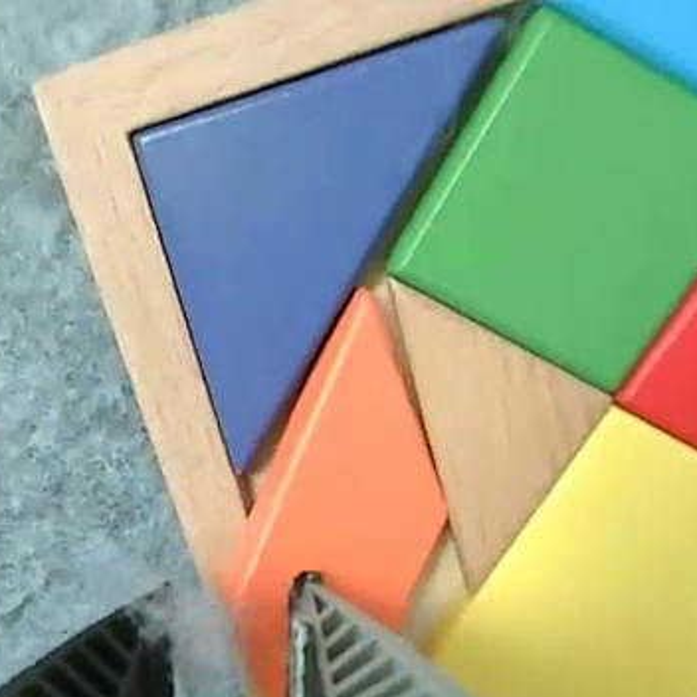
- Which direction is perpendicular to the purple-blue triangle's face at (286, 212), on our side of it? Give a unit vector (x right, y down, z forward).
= (0.05, 0.17, -0.98)
